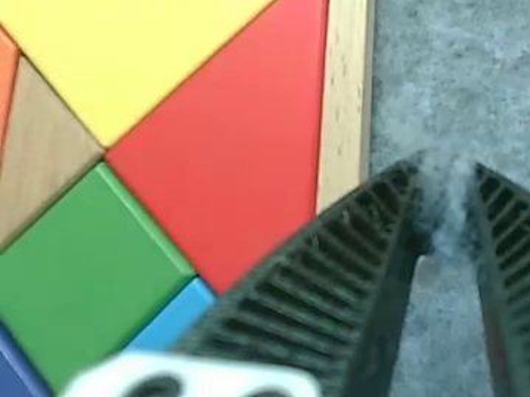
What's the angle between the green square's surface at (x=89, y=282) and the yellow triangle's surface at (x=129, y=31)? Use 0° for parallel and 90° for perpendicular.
1 degree
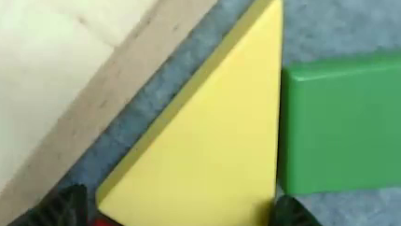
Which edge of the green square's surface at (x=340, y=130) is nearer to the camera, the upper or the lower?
upper
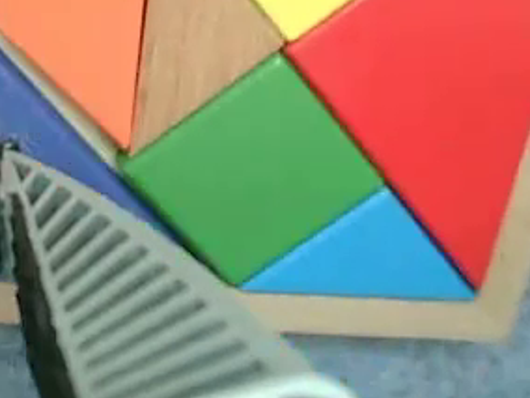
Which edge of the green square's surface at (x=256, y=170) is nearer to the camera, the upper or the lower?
upper
